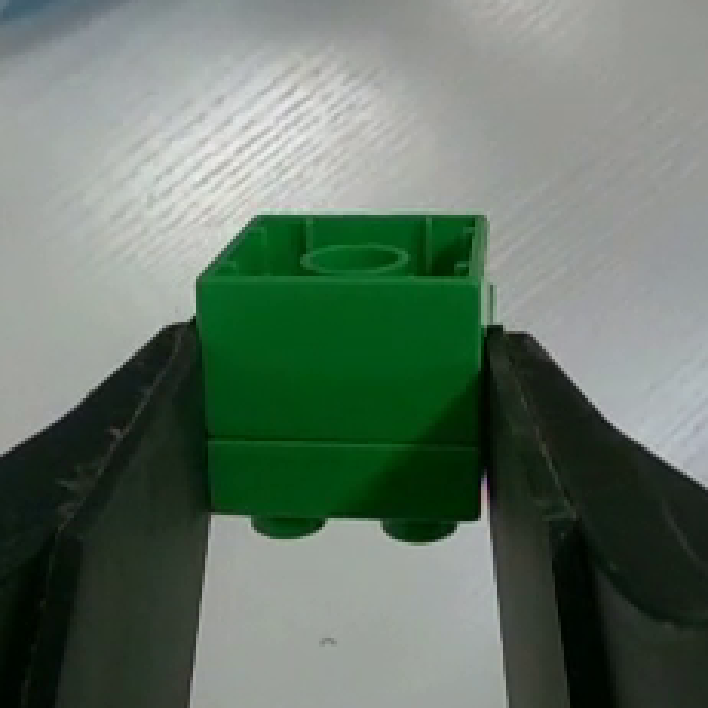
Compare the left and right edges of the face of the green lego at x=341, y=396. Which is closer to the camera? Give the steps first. Normal (right, down, forward): (-0.13, 0.36, -0.92)
Result: the right edge
